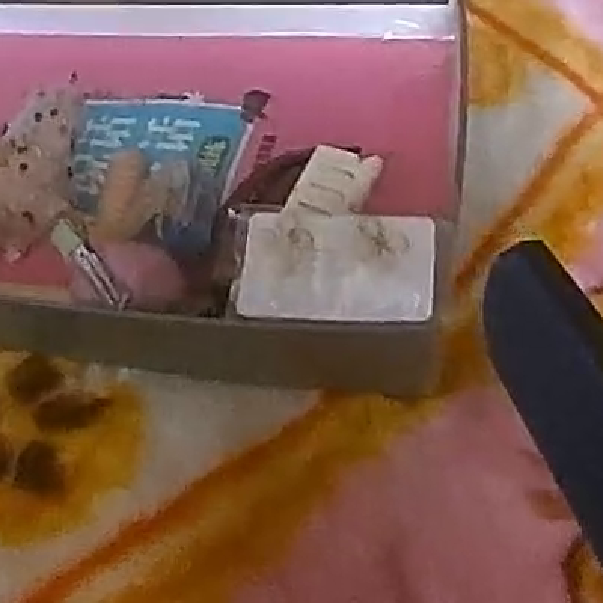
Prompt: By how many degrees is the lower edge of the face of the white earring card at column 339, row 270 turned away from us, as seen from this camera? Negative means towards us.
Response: -26

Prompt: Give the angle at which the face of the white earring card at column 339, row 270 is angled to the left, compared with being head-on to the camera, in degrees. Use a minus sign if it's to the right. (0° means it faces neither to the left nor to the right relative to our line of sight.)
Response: 3

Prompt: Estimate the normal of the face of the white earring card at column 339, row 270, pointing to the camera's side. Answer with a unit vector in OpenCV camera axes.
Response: [-0.07, -0.41, -0.91]

